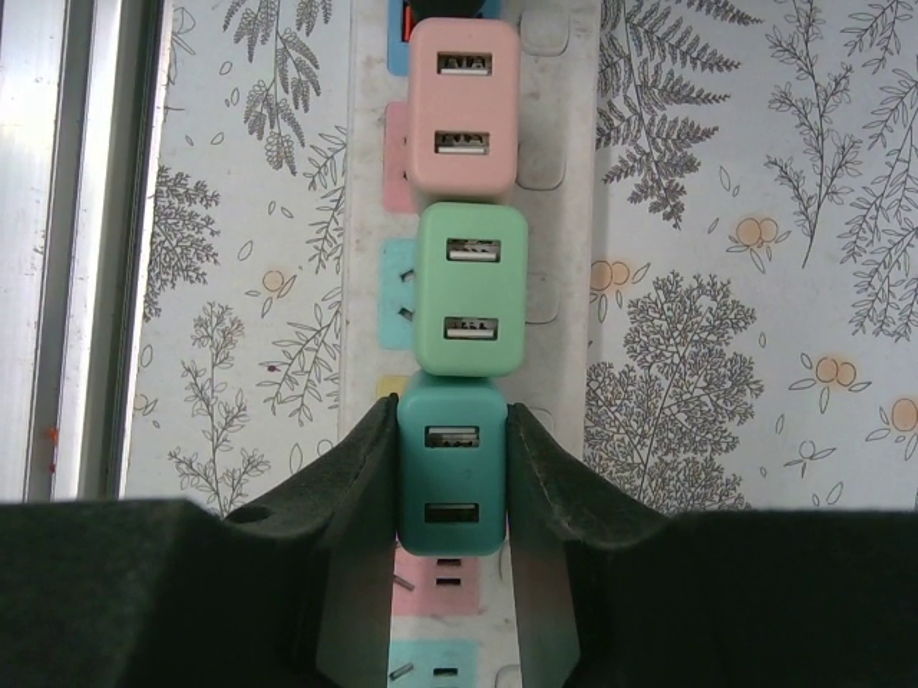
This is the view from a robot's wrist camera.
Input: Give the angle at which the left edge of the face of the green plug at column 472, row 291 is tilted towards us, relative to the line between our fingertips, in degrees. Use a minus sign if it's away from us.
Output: 3
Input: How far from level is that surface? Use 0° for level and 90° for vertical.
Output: 1 degree
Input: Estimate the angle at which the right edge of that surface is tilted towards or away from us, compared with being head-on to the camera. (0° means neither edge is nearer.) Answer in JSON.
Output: {"direction": "away", "degrees": 4}
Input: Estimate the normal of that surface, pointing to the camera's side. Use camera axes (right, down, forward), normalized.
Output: [0.05, 0.03, -1.00]
